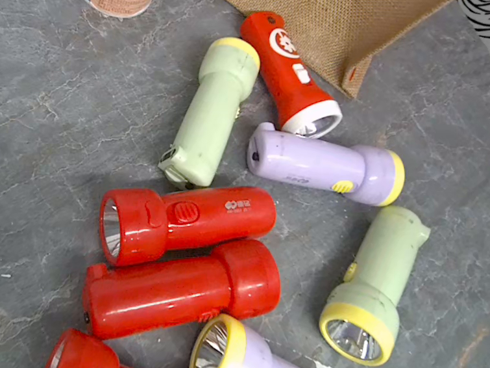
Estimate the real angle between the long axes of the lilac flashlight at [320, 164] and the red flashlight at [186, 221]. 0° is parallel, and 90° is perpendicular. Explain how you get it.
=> Ends: right [403, 184]; left [247, 147]
Axis, left to right (right, down, forward): [0.89, 0.18, 0.42]
Other ends: right [275, 207]; left [100, 234]
Other axis, left to right: [0.78, -0.10, 0.62]
Result: 20°
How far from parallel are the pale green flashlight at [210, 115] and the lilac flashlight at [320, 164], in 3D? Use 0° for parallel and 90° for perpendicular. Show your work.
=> Ends: lower [181, 188]; upper [241, 39]
Axis, upper to lower (right, down, forward): [-0.29, 0.83, -0.48]
Other ends: right [403, 184]; left [247, 147]
Other axis, left to right: [0.89, 0.18, 0.42]
Result: 72°
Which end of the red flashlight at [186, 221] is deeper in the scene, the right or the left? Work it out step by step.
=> Ends: left [100, 234]; right [275, 207]
Axis, right to left (right, down, forward): [-0.78, 0.10, -0.62]
Result: the right end
